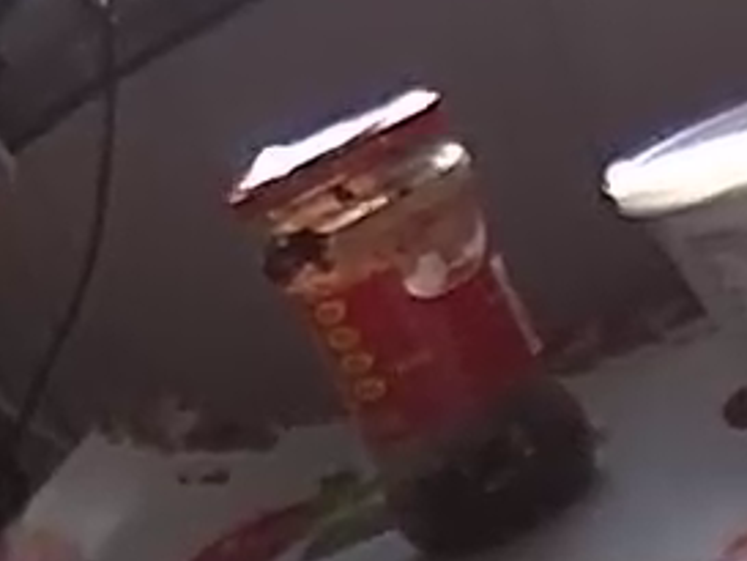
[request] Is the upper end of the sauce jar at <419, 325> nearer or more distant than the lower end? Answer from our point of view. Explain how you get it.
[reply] Ends: upper <320, 121>; lower <521, 530>
Axis, lower to upper (right, down, forward): x=-0.45, y=-0.88, z=-0.16
Result: nearer
